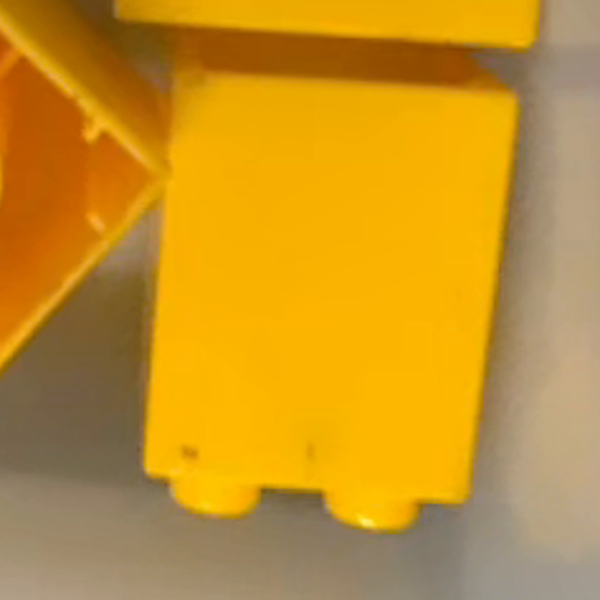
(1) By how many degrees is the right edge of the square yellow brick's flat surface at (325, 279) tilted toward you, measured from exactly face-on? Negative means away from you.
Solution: -8
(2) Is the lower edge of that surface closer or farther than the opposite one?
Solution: Farther.
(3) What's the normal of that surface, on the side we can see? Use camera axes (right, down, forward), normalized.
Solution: x=0.12, y=0.29, z=-0.95
